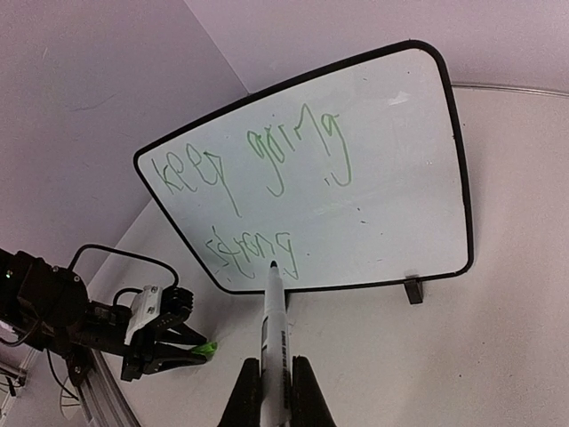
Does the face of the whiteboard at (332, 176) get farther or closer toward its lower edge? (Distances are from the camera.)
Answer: farther
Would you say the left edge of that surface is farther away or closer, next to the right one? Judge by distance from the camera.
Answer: farther away
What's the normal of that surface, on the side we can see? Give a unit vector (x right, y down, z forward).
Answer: x=-0.30, y=0.60, z=-0.74
